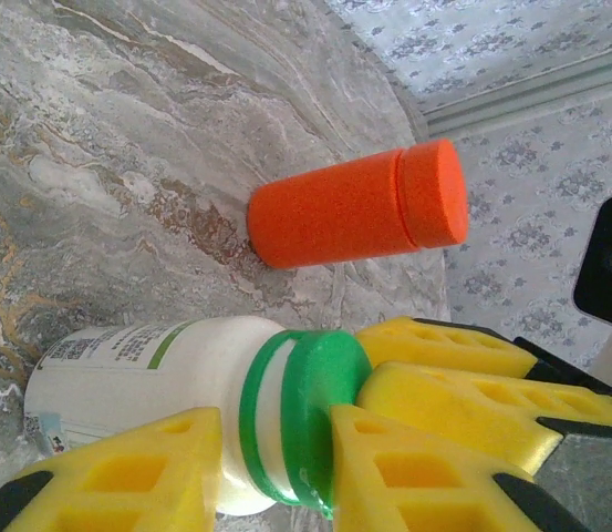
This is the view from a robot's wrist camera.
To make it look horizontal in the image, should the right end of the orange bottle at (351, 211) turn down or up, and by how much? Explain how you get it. Ends: right (465, 188); left (248, 232)
Result: Turn it down by 12 degrees.
